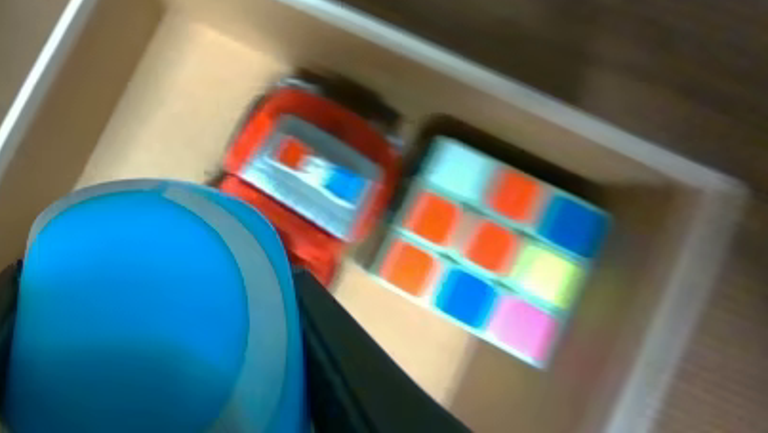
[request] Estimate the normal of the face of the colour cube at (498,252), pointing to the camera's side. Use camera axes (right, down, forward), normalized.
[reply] x=0.19, y=0.03, z=-0.98
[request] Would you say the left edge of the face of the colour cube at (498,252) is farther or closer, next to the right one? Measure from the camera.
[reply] closer
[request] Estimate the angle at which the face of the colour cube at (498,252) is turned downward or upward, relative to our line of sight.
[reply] down by 4°
